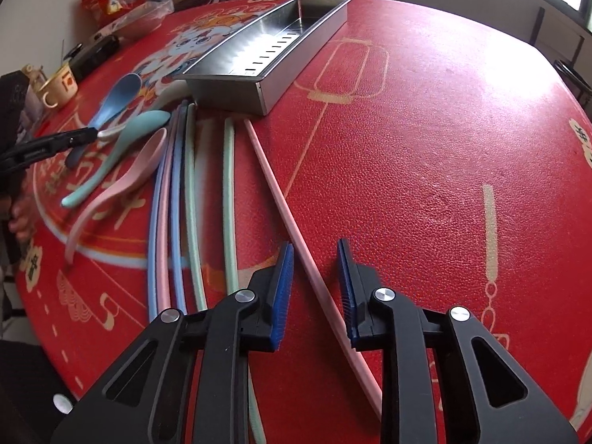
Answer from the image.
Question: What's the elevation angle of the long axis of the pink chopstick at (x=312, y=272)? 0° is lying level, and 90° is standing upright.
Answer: 0°.

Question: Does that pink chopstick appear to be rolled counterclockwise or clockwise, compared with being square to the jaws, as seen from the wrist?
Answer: Counterclockwise.

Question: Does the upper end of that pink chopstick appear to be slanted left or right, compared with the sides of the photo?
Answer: Left.

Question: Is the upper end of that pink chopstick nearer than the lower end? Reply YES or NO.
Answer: NO

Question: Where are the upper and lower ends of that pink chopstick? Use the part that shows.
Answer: (x=247, y=119) and (x=386, y=416)

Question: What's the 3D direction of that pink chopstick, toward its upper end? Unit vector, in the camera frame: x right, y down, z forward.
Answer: (-0.37, -0.82, 0.44)

